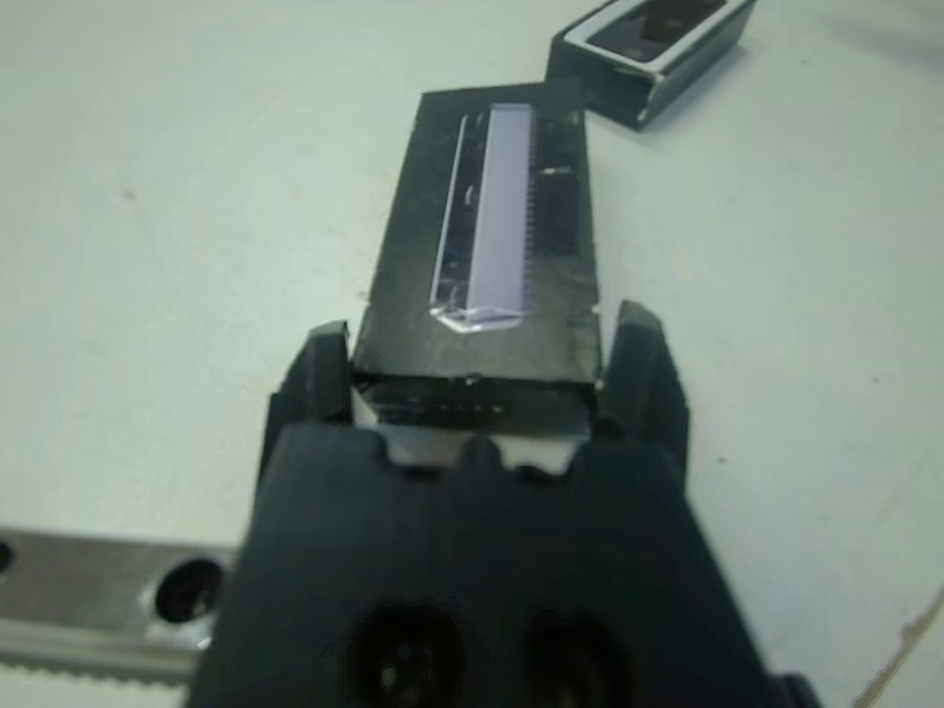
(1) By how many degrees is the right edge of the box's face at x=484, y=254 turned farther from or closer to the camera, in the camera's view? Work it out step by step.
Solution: Normal (right, down, forward): x=-0.06, y=-0.51, z=-0.86
Result: closer by 4°
